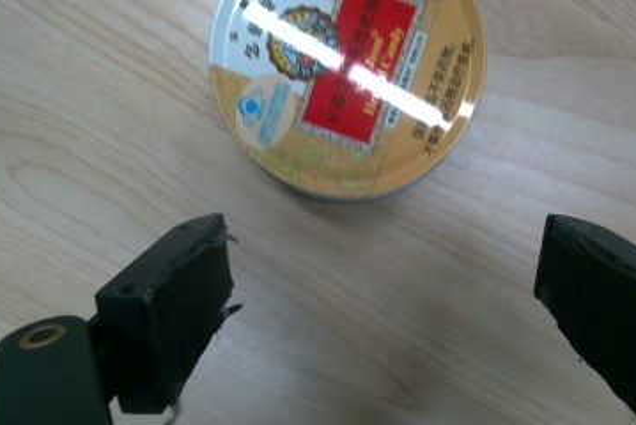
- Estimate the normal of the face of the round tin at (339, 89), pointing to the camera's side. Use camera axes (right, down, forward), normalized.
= (-0.09, 0.07, -0.99)
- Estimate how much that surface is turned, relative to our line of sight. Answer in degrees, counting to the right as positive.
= -2
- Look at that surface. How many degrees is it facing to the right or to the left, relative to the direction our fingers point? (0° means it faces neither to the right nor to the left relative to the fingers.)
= 0 deg
